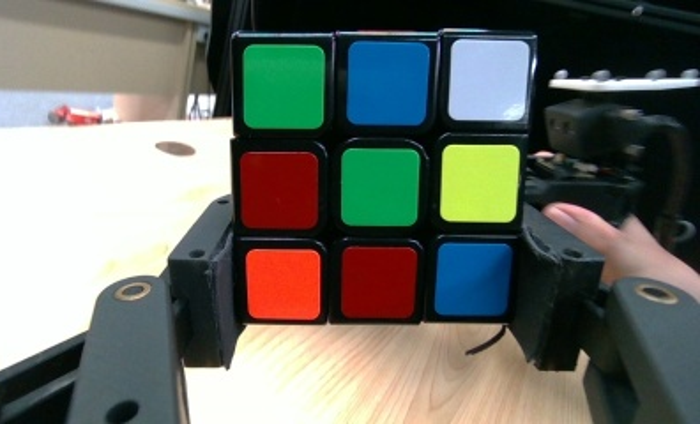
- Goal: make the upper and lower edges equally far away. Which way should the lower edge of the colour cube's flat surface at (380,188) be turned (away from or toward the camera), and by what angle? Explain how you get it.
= Normal (right, down, forward): (0.03, 0.17, -0.99)
Result: turn it toward the camera by 6°
